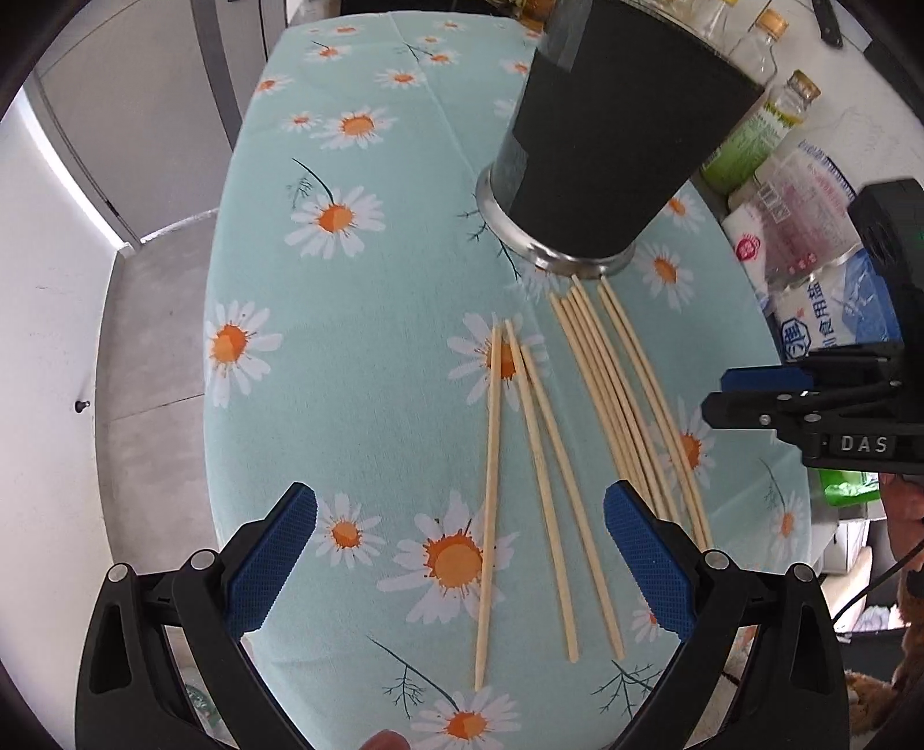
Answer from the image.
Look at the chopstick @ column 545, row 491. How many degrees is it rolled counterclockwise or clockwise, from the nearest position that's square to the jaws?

Counterclockwise by 12 degrees

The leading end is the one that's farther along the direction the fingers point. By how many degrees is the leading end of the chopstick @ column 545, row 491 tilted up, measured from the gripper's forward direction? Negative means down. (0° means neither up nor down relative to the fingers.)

61

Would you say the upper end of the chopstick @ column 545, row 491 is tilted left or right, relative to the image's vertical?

Left

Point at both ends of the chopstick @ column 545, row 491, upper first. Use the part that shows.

column 507, row 320 and column 573, row 662

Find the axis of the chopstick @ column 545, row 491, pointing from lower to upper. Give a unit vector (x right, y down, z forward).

x=-0.19, y=-0.95, z=0.26

